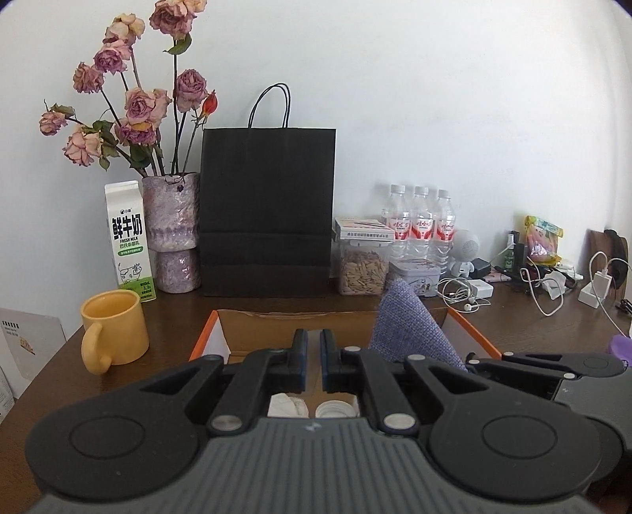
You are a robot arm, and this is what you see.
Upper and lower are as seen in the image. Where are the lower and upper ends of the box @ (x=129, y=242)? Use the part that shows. (x=138, y=302) and (x=124, y=181)
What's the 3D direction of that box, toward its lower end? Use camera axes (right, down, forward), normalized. [-0.01, 0.96, 0.26]
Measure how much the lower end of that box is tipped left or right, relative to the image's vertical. 7 degrees right
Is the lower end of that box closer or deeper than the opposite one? deeper
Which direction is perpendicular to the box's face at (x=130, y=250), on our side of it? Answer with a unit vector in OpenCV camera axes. [0.70, 0.21, -0.68]
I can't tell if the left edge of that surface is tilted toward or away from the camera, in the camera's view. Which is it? toward
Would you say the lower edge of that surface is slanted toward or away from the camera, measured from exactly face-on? away
